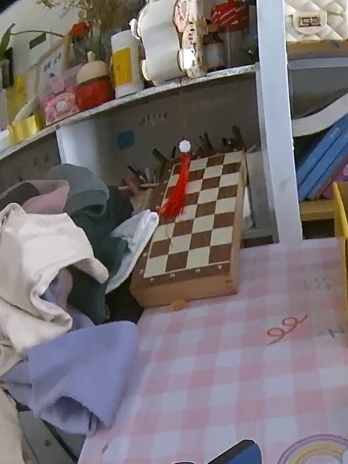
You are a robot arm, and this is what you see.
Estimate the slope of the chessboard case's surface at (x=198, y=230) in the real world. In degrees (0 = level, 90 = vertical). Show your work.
Normal (right, down, forward): (-0.35, -0.68, -0.64)
Up: (-0.26, -0.92, -0.28)
Result: 25°
